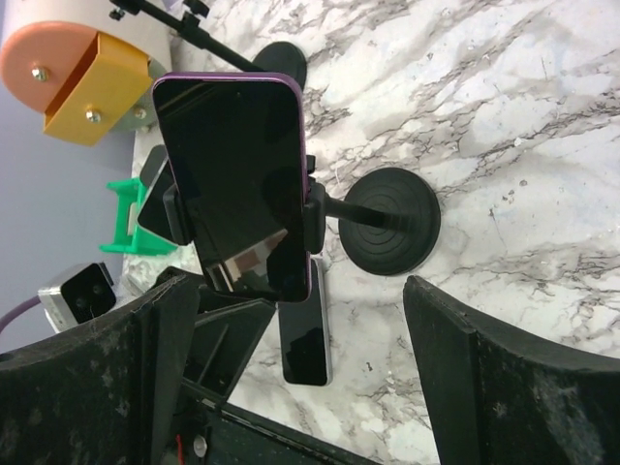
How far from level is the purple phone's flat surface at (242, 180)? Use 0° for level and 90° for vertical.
52°
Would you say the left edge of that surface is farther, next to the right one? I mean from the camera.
yes
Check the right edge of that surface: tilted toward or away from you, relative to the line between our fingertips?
toward
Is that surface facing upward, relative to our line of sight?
no
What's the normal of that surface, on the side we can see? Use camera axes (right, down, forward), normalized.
[-0.15, 0.62, -0.77]
